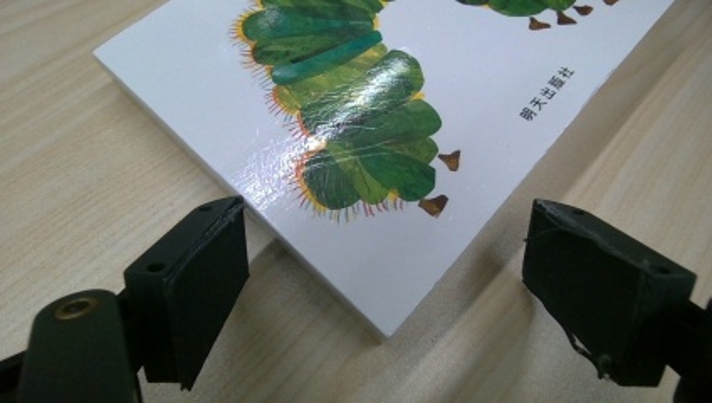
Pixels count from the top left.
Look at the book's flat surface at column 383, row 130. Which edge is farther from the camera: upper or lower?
Upper.
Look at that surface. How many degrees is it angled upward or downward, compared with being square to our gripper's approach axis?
Up by 41 degrees.
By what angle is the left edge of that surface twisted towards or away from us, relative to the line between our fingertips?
Towards by 1 degree.
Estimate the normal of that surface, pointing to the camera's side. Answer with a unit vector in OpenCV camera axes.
[0.01, -0.40, -0.92]
